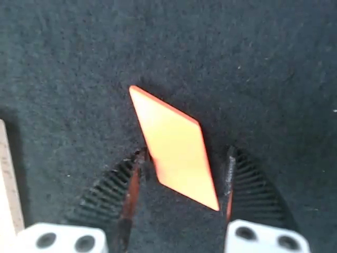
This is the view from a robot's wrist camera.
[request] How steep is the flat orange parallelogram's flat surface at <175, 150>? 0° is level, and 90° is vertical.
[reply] 5 deg
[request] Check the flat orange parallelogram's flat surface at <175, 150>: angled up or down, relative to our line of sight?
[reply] down
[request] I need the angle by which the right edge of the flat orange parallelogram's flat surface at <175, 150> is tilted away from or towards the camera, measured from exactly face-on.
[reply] towards by 3 deg
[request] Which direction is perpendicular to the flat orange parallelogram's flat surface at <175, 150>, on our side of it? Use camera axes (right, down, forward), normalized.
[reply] (-0.07, 0.42, -0.90)
